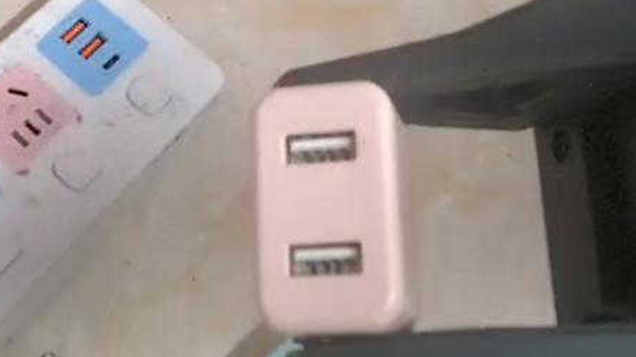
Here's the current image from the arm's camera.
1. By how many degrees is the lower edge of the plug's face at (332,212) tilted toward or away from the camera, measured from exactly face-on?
7 degrees toward
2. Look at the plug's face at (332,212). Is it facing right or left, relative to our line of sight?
Left
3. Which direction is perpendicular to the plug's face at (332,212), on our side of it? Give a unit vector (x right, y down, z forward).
x=-0.16, y=-0.15, z=-0.98
